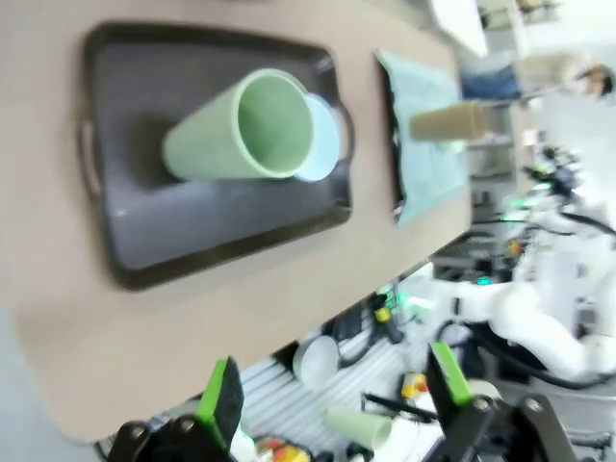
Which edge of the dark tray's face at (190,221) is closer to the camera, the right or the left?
Left
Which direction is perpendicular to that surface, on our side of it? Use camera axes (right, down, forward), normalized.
[0.71, 0.05, -0.70]
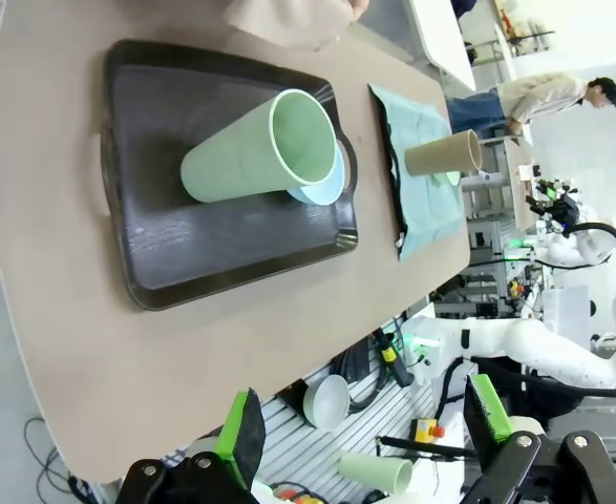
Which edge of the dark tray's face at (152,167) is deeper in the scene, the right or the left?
Right
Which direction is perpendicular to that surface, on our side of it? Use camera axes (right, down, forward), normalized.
[0.75, -0.06, -0.66]
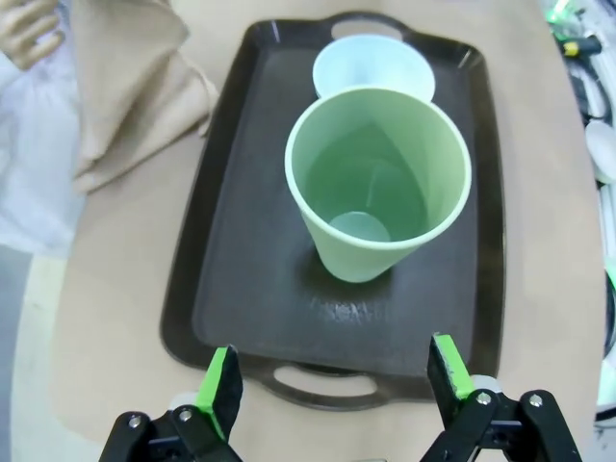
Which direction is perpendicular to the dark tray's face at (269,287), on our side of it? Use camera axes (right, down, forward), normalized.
[-0.05, -0.31, -0.95]
